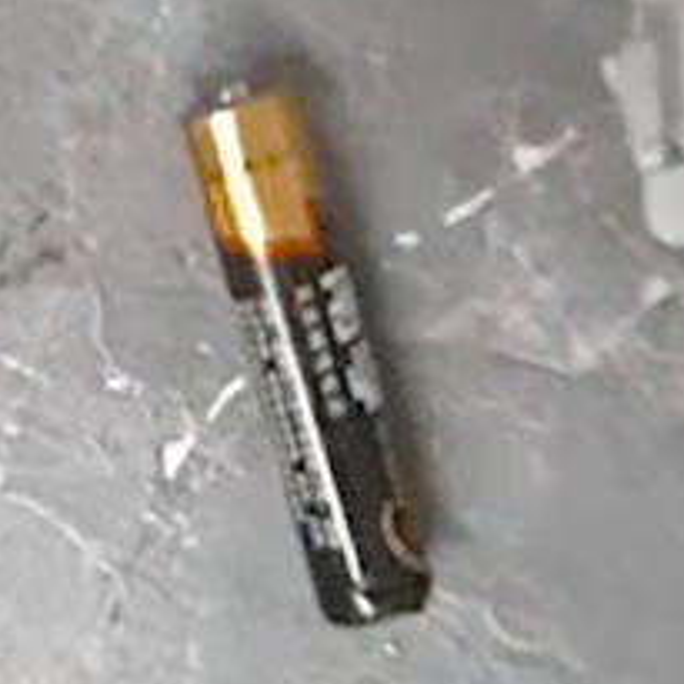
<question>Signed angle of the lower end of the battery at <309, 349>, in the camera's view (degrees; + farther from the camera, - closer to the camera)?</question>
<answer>11</answer>
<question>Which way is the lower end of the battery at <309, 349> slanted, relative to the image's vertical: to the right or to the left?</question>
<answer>Right</answer>
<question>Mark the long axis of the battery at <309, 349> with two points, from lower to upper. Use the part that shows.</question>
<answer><385, 621> and <235, 84></answer>
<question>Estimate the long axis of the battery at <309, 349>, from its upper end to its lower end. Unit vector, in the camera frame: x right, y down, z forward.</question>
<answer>[0.28, 0.94, 0.18]</answer>
